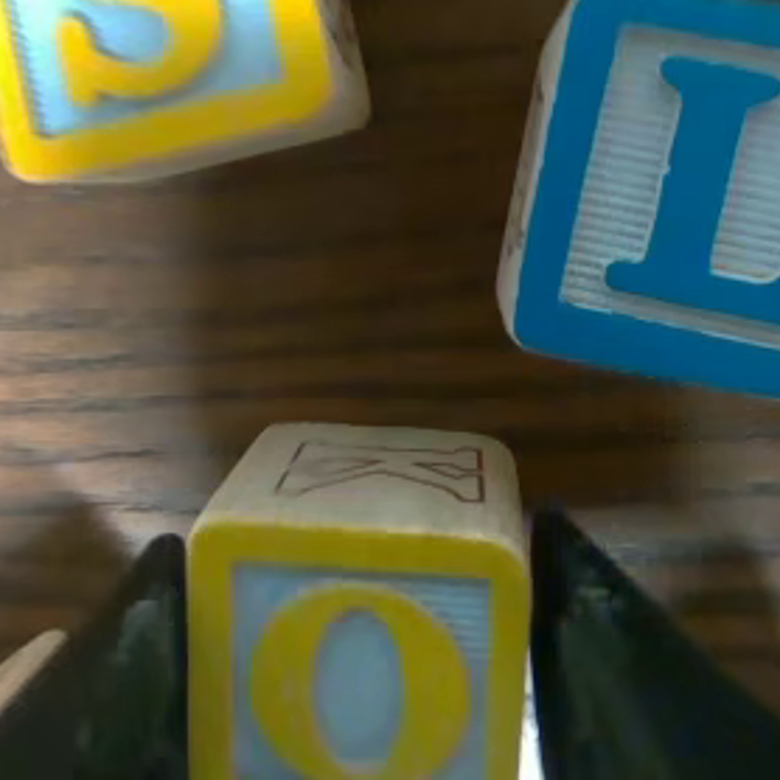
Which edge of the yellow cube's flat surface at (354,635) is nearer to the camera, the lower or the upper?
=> upper
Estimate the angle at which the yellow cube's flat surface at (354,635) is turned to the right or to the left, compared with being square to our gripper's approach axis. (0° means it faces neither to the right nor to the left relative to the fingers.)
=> left by 6 degrees
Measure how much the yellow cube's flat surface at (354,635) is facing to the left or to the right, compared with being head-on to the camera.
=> left by 5 degrees
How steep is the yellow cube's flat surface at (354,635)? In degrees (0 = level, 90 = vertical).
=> 3 degrees
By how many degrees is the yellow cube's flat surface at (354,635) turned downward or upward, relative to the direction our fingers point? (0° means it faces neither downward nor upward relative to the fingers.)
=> up by 20 degrees
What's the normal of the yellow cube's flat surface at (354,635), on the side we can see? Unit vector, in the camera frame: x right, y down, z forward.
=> x=-0.04, y=0.21, z=-0.98
